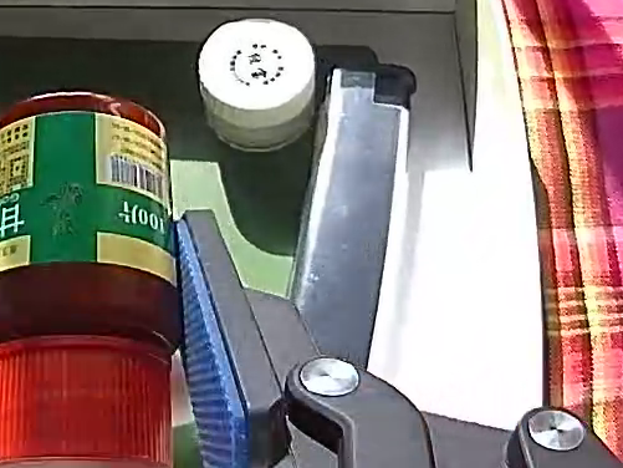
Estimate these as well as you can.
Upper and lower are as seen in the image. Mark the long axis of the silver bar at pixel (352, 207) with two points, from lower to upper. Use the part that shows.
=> (328, 362) and (368, 51)
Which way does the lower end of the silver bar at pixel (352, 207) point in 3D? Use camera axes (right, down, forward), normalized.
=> (-0.14, 0.91, -0.40)
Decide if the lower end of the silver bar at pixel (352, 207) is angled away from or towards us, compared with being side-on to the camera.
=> towards
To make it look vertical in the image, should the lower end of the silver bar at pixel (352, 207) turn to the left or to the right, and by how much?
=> turn it right by 7 degrees
